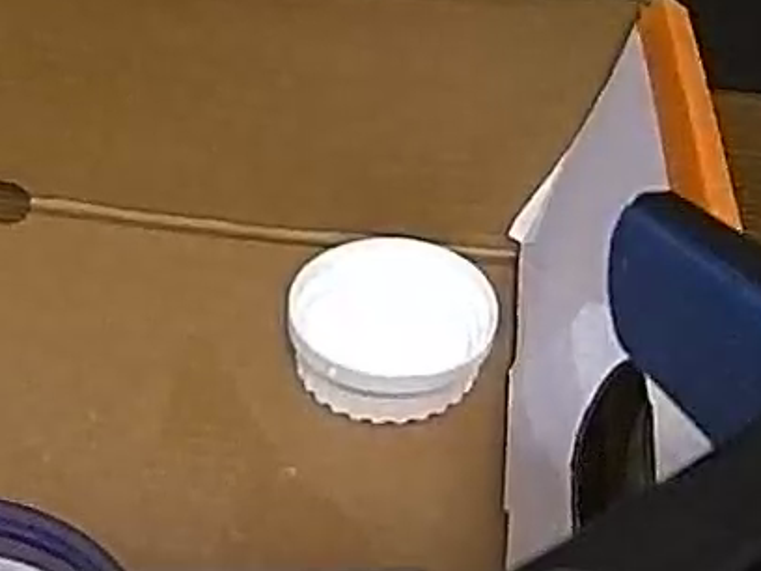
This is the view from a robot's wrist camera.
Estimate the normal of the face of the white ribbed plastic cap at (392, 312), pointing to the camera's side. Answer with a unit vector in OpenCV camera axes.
[0.10, -0.67, -0.74]
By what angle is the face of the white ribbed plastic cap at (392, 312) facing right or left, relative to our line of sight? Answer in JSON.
{"direction": "right", "degrees": 8}
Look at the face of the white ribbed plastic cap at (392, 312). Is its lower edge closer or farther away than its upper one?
closer
